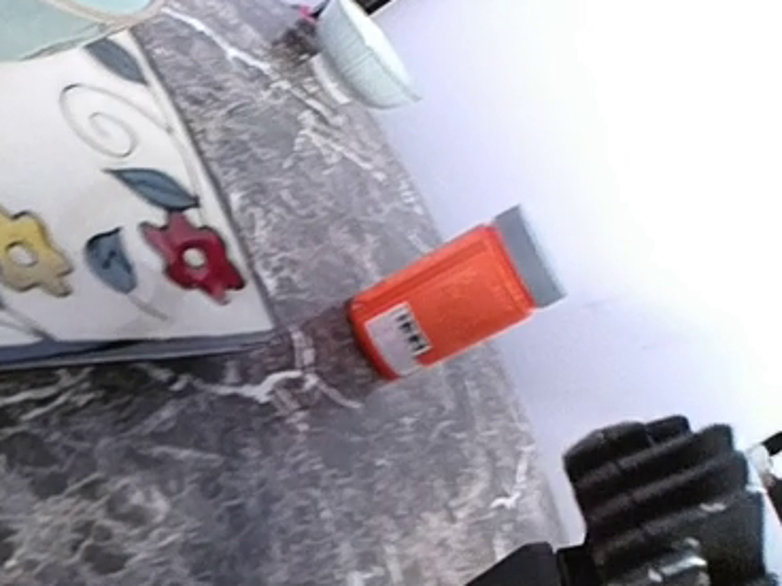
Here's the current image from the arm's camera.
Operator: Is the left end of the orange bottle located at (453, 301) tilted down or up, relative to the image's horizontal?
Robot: Down.
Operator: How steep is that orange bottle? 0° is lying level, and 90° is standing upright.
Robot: 89°.
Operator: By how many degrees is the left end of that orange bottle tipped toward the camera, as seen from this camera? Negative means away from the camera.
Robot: -12
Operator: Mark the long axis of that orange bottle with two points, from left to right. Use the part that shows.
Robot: (362, 346) and (545, 255)
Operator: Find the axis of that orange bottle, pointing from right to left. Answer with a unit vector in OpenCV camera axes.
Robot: (-0.85, 0.45, 0.27)
